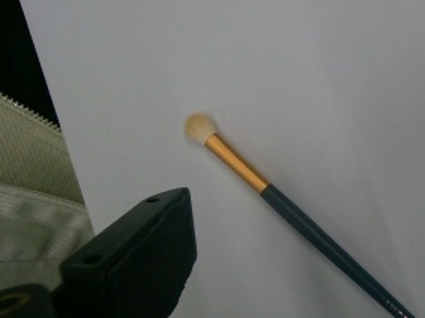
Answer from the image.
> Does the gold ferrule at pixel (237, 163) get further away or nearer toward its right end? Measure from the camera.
nearer
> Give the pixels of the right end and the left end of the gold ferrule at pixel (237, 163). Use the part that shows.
(264, 189) and (209, 137)
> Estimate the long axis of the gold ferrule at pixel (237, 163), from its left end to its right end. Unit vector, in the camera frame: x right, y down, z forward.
x=0.69, y=0.67, z=-0.30
